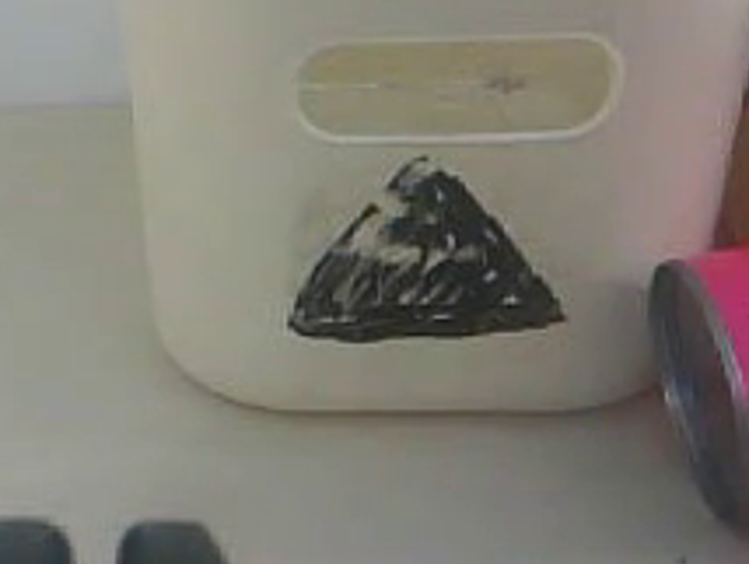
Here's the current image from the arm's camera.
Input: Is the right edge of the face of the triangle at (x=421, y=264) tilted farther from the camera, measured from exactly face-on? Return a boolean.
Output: true
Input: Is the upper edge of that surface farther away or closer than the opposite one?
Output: closer
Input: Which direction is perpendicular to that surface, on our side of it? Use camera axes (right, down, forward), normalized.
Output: x=0.10, y=0.58, z=-0.81
